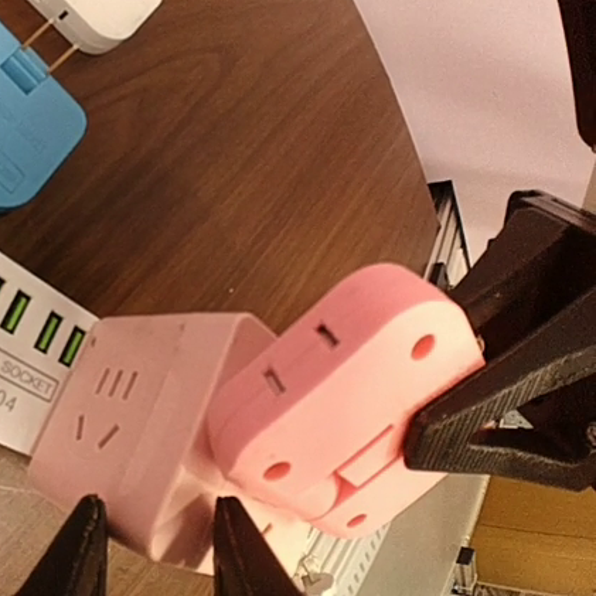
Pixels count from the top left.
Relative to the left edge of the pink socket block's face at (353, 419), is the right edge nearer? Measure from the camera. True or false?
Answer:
False.
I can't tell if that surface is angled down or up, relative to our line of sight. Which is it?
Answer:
Down.
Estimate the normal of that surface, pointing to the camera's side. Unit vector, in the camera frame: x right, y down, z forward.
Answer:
x=0.37, y=0.43, z=-0.82
